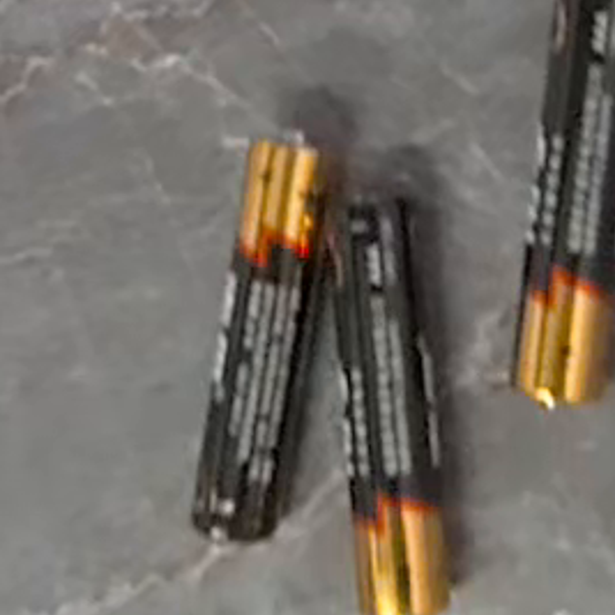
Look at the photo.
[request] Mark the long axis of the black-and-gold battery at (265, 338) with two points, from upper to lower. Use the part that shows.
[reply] (292, 141) and (236, 539)
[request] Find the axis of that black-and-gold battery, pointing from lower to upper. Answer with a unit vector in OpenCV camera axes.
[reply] [0.15, -0.98, -0.12]
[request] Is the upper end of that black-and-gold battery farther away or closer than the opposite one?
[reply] Closer.
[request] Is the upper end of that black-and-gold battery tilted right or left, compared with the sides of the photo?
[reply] Right.
